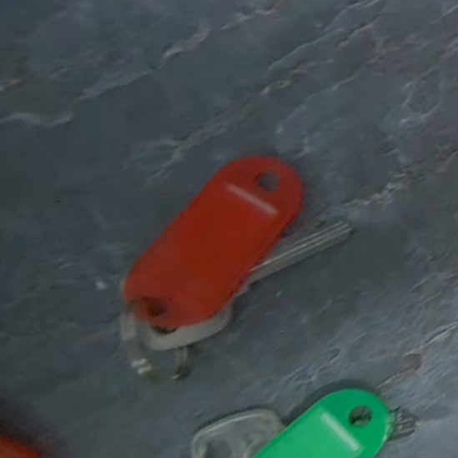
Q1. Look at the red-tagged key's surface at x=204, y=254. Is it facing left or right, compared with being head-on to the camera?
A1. Left

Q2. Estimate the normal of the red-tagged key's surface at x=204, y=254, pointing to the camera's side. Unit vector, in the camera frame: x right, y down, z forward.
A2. x=-0.40, y=-0.02, z=-0.91

